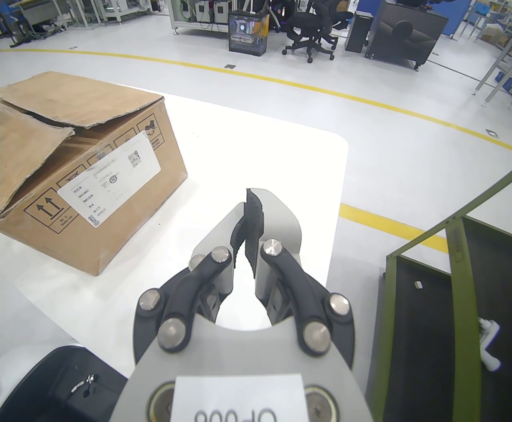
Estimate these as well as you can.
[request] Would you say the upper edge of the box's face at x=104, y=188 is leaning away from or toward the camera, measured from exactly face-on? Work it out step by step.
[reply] Normal (right, down, forward): (0.90, 0.38, -0.20)
Result: toward
